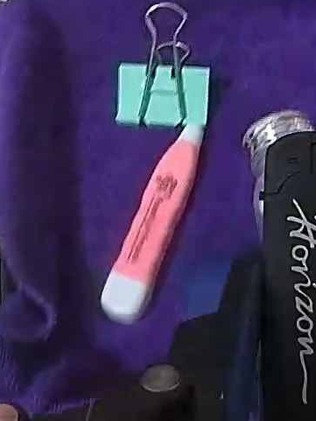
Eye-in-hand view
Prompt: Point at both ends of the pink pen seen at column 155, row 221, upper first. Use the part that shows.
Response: column 197, row 123 and column 116, row 320

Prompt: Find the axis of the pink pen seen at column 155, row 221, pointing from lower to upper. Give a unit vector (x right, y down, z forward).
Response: (0.36, -0.83, 0.43)

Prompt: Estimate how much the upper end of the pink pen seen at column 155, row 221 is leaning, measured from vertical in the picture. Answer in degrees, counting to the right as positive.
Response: 22

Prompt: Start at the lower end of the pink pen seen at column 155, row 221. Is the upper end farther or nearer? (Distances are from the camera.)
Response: farther

